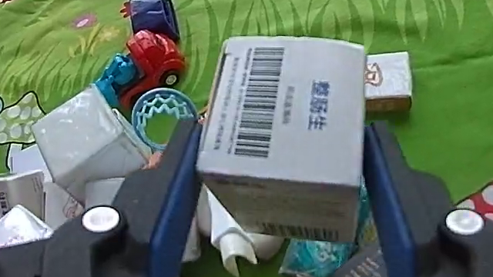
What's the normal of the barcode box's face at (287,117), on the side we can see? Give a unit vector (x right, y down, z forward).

(-0.06, -0.46, -0.89)

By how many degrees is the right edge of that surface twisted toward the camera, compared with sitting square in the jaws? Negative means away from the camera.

0

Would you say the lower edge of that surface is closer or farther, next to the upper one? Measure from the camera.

closer

